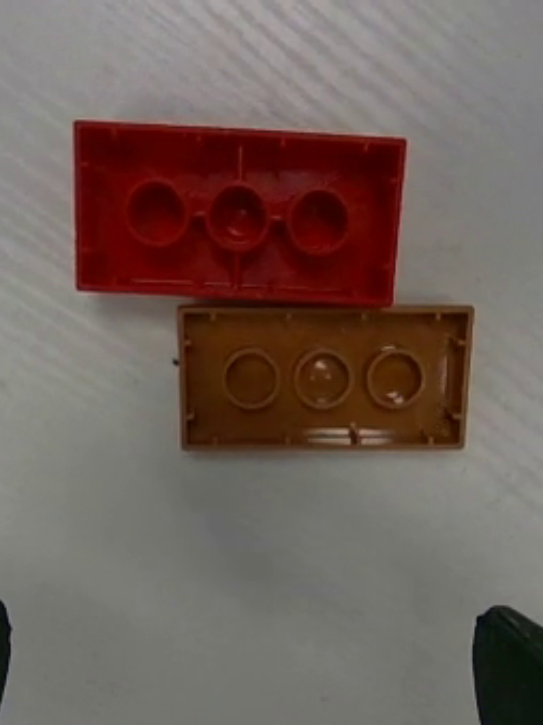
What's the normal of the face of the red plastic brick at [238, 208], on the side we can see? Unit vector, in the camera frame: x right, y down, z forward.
x=0.02, y=0.19, z=-0.98

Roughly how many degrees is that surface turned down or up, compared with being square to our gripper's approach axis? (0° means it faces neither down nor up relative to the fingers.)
up by 28°

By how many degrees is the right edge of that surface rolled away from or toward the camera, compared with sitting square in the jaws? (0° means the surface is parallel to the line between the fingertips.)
away by 1°

